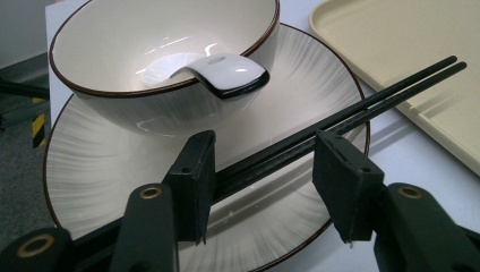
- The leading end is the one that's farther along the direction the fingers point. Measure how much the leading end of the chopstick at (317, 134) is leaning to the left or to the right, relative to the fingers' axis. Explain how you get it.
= Ends: right (461, 58); left (208, 191)
Axis, left to right (right, down, forward): (0.85, -0.40, 0.33)
Fingers: (0.00, -0.32, 0.95)
Result: 62° to the right
